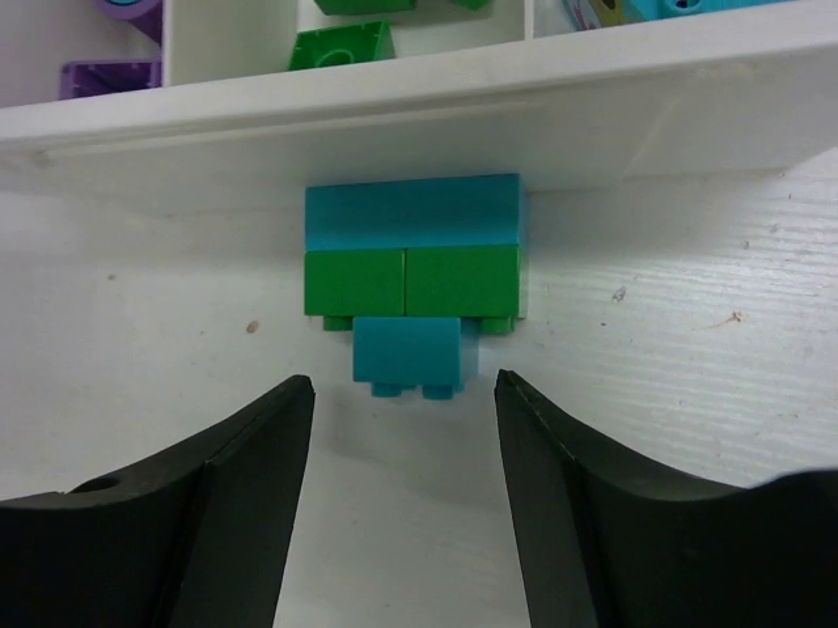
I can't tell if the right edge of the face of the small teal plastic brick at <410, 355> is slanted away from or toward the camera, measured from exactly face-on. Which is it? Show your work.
Normal (right, down, forward): x=-0.27, y=0.02, z=-0.96
Result: toward
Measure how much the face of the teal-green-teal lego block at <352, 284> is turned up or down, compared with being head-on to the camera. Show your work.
Normal (right, down, forward): x=-0.27, y=0.00, z=-0.96
Result: 4 degrees up
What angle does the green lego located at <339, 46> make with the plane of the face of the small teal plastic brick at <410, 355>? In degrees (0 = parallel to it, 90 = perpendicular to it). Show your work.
Ends: right <392, 39>; left <285, 53>
Axis, left to right (right, down, forward): x=0.96, y=0.03, z=-0.29
Other normal: x=-0.27, y=0.02, z=-0.96
Result: 1 degree
